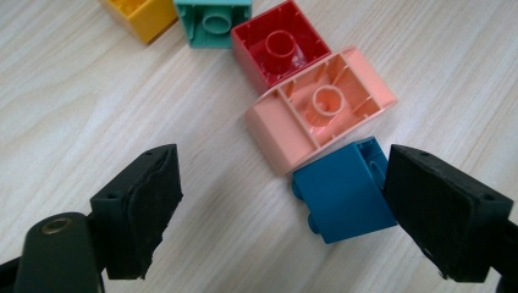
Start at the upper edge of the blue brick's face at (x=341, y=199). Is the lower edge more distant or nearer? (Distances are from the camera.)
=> more distant
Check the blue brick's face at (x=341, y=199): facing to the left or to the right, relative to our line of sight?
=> left
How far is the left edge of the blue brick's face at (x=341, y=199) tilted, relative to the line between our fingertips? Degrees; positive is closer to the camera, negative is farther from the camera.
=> -32
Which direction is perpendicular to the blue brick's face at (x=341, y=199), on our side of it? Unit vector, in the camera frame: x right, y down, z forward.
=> (-0.52, 0.07, -0.85)
